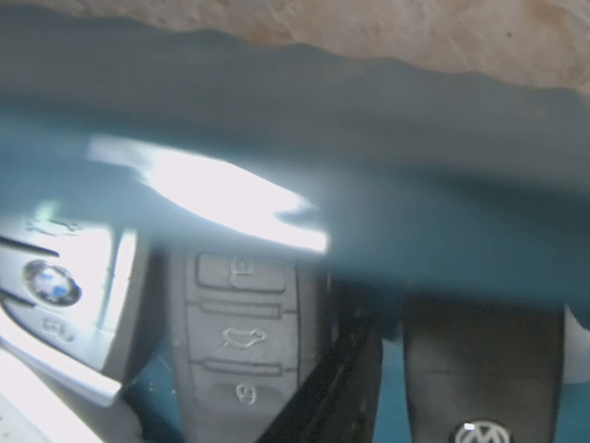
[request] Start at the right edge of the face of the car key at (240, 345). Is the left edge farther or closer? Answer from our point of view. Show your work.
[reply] Normal (right, down, forward): x=-0.32, y=0.45, z=-0.83
Result: Farther.
